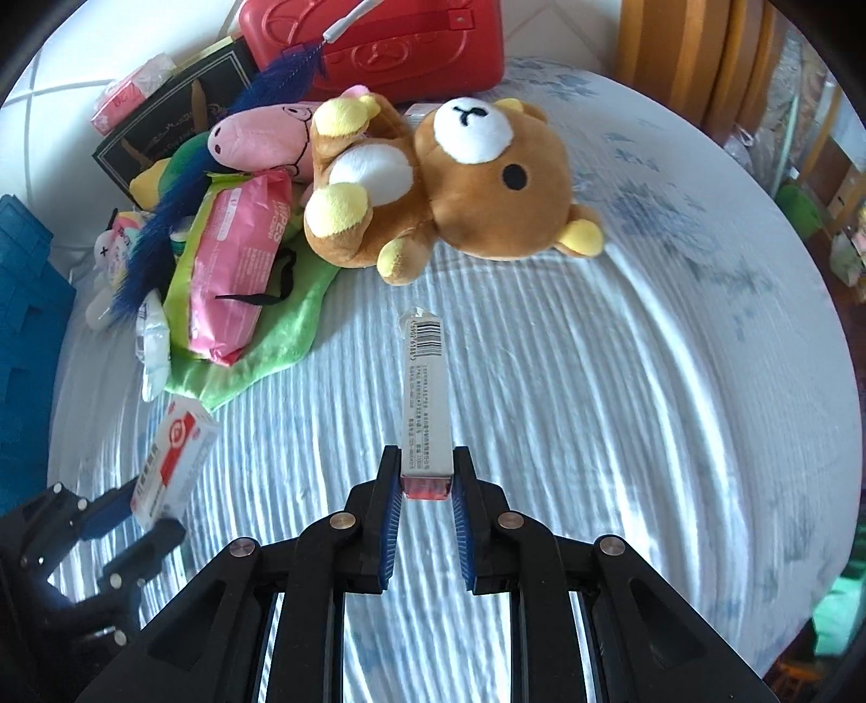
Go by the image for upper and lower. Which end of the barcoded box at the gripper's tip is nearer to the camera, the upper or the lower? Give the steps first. Ends: upper <425, 307>; lower <426, 501>
Axis, lower to upper (right, down, forward): x=-0.02, y=-0.77, z=0.64
Result: the lower end
